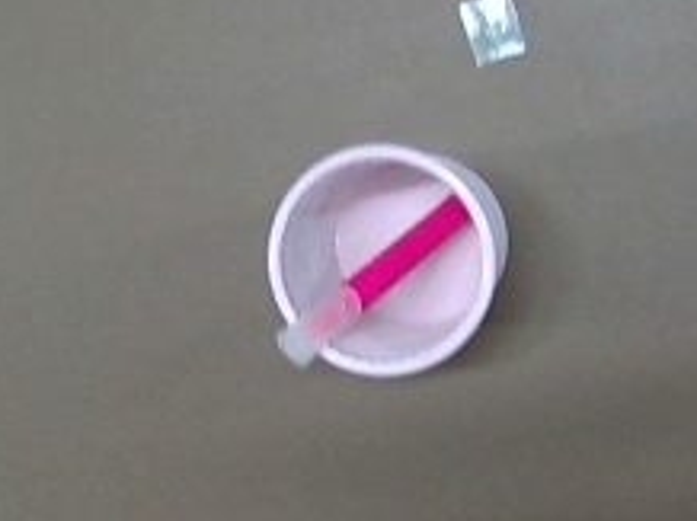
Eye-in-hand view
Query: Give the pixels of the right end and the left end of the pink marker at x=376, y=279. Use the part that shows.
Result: x=466, y=204 and x=286, y=354
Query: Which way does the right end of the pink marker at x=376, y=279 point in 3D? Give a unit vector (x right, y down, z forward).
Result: [0.65, -0.52, 0.55]
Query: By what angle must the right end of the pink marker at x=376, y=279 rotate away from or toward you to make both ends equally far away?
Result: turn it 34° toward me
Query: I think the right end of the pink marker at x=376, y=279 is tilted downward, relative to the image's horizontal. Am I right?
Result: nope
